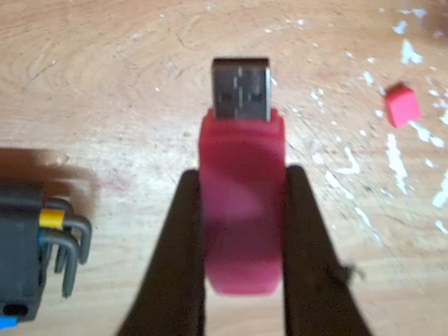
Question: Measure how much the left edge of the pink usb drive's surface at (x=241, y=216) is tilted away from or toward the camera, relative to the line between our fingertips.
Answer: away from the camera by 1 degree

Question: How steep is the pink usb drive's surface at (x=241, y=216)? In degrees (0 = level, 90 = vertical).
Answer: 19 degrees

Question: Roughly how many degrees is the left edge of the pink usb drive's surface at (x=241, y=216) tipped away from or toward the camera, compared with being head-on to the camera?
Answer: away from the camera by 2 degrees

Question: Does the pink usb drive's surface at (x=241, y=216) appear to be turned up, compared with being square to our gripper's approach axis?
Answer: yep

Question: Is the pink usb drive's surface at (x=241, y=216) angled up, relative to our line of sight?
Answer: nope

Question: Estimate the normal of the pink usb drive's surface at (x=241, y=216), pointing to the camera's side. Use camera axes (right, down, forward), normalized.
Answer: x=-0.06, y=0.61, z=-0.79

